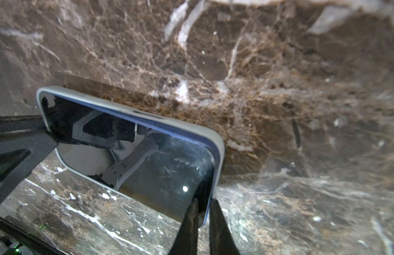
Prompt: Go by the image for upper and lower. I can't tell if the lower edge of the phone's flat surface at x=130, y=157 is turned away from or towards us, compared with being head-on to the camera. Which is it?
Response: Away

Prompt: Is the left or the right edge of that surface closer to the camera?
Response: Right

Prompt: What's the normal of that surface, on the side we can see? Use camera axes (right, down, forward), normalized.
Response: (-0.27, 0.34, -0.90)

